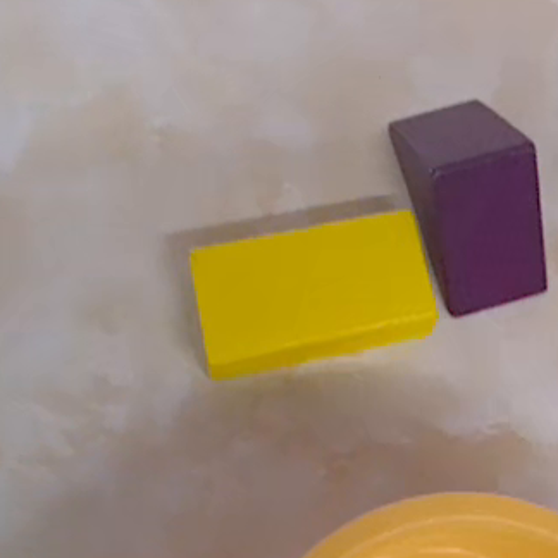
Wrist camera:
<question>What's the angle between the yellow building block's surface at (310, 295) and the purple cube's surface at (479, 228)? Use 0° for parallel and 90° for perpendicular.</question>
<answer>43°</answer>
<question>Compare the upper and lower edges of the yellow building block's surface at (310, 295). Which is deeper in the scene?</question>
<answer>the upper edge</answer>
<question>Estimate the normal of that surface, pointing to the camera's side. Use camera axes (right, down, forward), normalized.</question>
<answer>(0.01, -0.32, -0.95)</answer>
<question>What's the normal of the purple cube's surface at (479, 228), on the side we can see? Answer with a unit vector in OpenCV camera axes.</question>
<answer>(0.19, 0.38, -0.90)</answer>
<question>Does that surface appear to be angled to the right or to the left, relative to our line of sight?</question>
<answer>to the right</answer>
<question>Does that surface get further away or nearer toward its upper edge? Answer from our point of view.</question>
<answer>nearer</answer>
